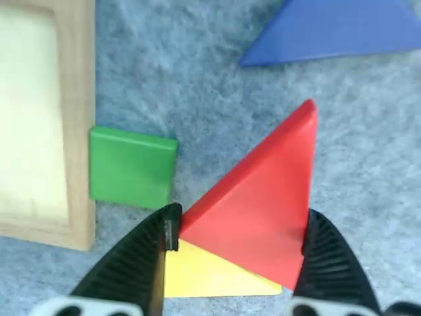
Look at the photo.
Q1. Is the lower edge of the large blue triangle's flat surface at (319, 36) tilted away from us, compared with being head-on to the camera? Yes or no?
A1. Yes.

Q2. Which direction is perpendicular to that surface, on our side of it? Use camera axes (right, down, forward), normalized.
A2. x=-0.07, y=0.50, z=-0.86

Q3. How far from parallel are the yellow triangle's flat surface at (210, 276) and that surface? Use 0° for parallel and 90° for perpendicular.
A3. 1 degree.

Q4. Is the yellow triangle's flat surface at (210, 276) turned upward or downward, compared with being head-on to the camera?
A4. Down.

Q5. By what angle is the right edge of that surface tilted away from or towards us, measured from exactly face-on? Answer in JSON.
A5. {"direction": "towards", "degrees": 7}

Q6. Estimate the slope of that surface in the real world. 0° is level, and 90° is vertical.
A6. 2 degrees.

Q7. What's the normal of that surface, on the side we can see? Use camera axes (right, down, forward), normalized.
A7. x=-0.08, y=0.50, z=-0.86

